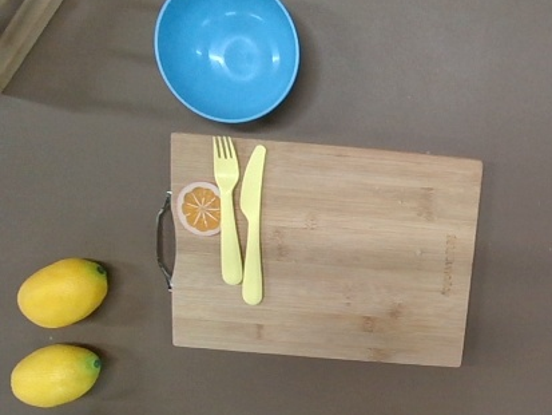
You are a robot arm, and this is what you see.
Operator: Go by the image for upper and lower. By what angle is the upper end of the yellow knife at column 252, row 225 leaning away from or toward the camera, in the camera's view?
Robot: toward the camera by 9°
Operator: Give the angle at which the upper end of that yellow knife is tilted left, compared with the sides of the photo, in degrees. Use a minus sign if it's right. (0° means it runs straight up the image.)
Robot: 0
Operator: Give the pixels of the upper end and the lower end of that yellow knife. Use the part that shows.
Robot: column 252, row 144 and column 253, row 304
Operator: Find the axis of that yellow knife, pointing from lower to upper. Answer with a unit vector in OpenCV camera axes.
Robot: [0.01, -0.99, -0.13]
